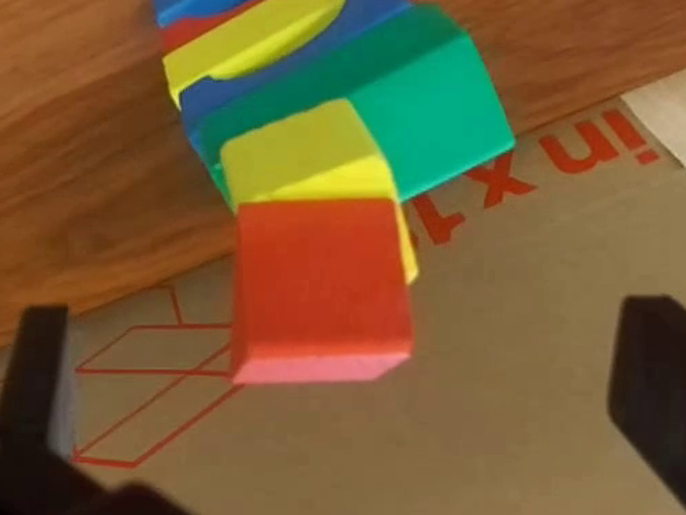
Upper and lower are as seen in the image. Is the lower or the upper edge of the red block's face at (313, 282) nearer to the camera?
The lower edge.
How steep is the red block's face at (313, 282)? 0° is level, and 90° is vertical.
68 degrees.
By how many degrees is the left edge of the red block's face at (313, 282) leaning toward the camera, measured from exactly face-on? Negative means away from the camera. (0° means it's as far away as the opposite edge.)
-1
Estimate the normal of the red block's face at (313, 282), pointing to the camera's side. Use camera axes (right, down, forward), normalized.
x=0.01, y=-0.55, z=-0.84
